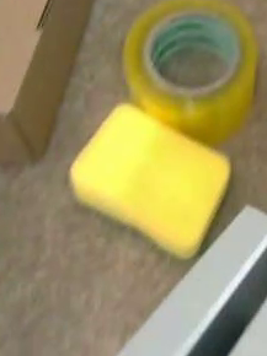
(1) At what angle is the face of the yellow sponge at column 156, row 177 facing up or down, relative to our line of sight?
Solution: 24° up.
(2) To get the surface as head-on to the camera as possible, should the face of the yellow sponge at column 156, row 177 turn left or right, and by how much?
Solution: Turn it 8° right.
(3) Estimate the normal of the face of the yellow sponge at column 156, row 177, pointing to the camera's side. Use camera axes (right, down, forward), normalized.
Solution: (-0.17, -0.40, -0.90)
